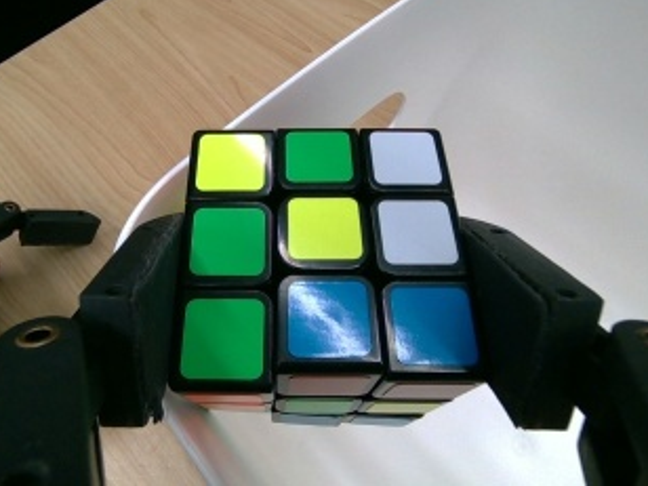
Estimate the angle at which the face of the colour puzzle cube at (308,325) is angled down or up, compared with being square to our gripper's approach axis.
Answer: 45° up
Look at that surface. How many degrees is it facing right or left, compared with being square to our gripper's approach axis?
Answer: 2° left
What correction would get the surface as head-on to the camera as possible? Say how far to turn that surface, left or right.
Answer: Turn it 2° left
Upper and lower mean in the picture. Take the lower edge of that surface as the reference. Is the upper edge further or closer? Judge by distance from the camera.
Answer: Further
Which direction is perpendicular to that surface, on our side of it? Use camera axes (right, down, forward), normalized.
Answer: (0.07, -0.43, -0.90)
